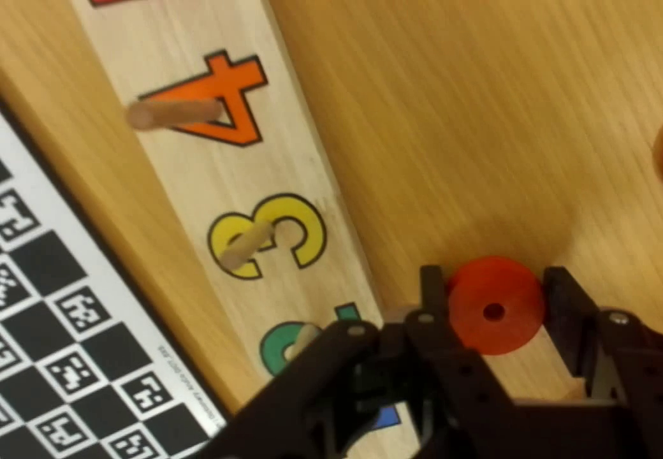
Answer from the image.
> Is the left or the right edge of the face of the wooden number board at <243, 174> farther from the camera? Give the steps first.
Normal (right, down, forward): (-0.15, 0.32, -0.94)
Result: Left.
